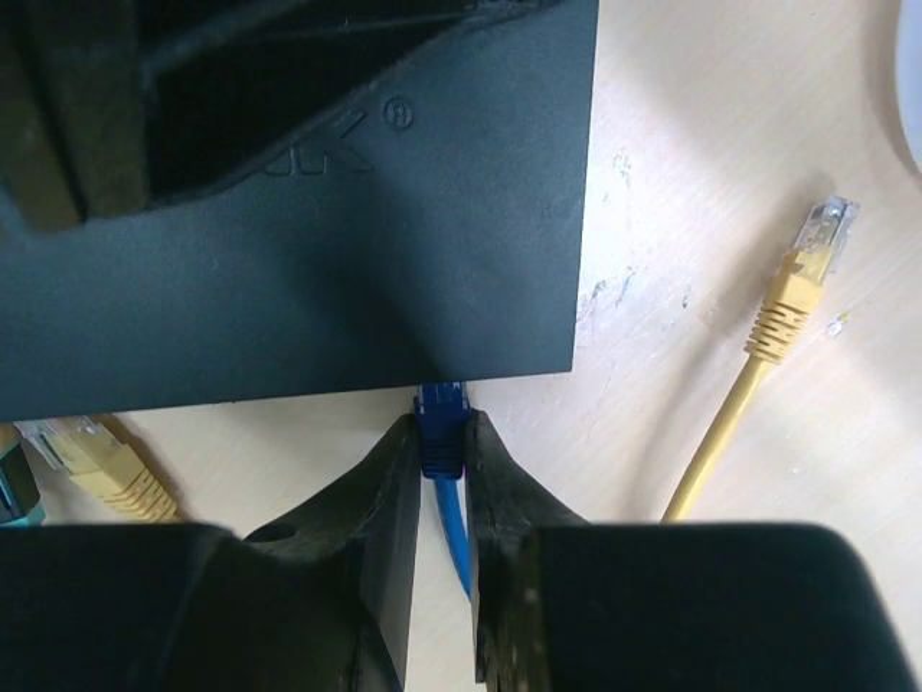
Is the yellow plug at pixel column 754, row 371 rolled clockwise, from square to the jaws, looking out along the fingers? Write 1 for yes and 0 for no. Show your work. Ends: upper column 845, row 199; lower column 670, row 525
Axis, lower to upper (right, down, forward): [0.34, -0.90, -0.28]
Fingers: [0.00, -0.76, 0.65]
Result: 1
